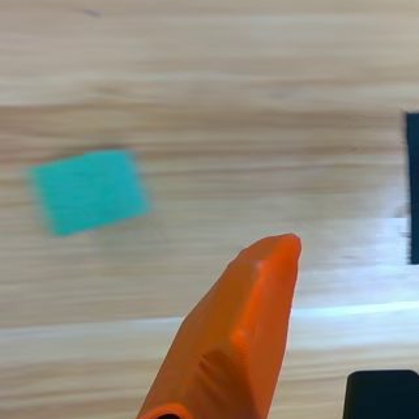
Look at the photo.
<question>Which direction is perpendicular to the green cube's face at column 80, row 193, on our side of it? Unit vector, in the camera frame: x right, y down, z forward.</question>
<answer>[-0.23, 0.11, -0.97]</answer>
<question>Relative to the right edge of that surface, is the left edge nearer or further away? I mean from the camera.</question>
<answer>Further away</answer>
